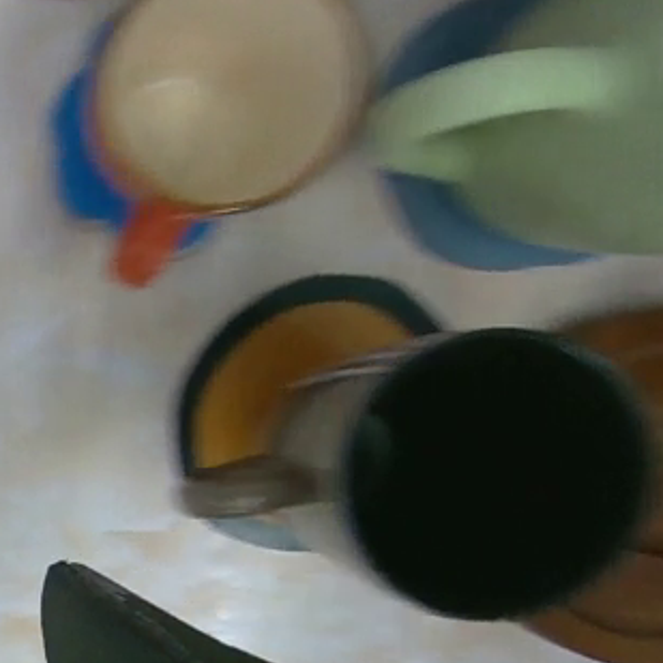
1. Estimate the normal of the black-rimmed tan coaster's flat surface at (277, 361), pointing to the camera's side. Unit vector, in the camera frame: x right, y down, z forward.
x=0.39, y=-0.05, z=-0.92
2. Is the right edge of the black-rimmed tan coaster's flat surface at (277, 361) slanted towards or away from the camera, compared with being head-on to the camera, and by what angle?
20 degrees away
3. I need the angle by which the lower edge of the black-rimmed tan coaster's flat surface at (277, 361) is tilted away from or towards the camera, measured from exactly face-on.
1 degree towards
